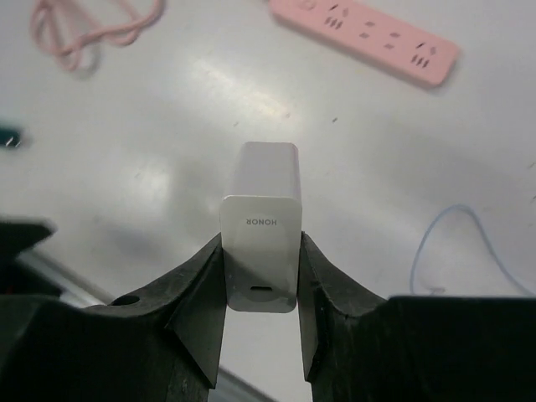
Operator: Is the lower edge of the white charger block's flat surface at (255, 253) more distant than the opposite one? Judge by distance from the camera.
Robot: yep
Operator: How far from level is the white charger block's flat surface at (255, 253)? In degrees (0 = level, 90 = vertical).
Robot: 18°
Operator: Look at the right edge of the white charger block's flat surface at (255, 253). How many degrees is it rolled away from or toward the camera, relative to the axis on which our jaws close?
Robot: toward the camera by 1°
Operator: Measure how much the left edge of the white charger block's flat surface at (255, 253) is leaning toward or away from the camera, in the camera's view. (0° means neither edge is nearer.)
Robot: away from the camera by 6°
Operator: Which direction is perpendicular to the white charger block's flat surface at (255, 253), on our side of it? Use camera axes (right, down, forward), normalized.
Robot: [-0.06, 0.39, -0.92]
